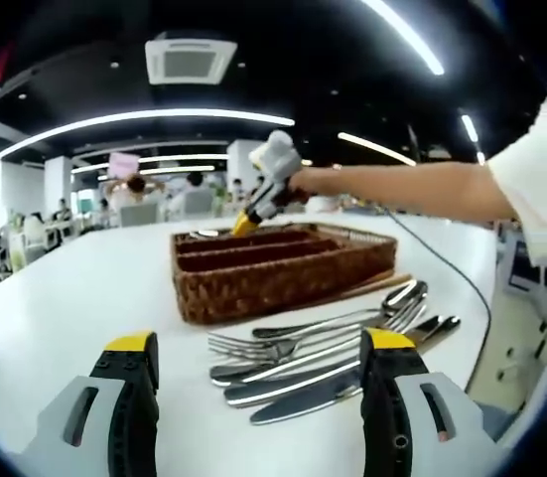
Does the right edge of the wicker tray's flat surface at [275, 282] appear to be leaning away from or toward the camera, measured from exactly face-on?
away
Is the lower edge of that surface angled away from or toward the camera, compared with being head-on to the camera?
away
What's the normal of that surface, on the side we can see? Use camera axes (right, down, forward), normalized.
x=0.46, y=0.09, z=-0.88
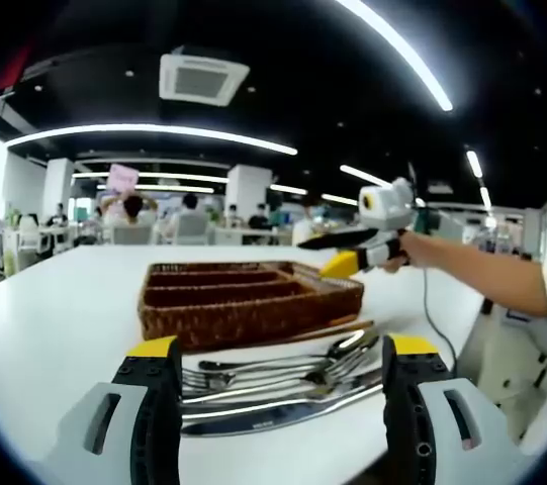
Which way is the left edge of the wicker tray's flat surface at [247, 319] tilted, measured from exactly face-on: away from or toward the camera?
toward
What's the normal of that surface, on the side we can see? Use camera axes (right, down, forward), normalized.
x=0.47, y=0.02, z=-0.88
